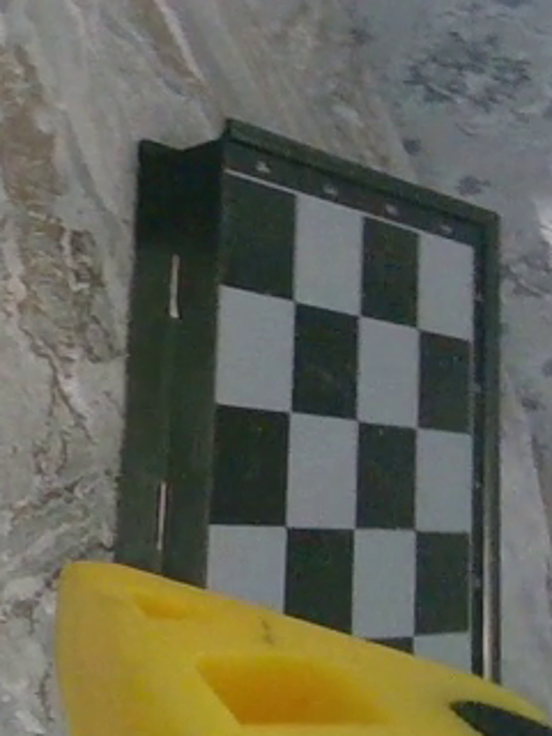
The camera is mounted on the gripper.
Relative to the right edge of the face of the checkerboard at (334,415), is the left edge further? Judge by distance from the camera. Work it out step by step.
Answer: Normal (right, down, forward): (0.81, 0.00, -0.59)
Result: Nope.
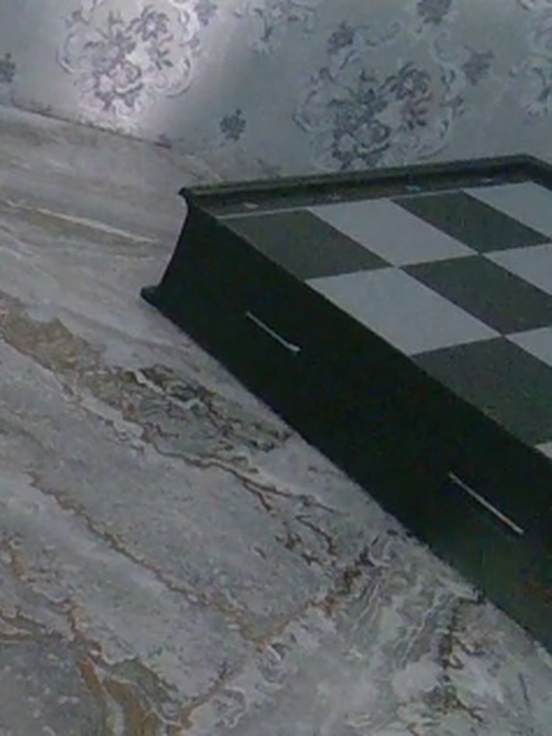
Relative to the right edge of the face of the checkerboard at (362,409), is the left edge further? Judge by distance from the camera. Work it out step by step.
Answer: Normal (right, down, forward): (-0.68, 0.13, -0.72)
Result: Yep.
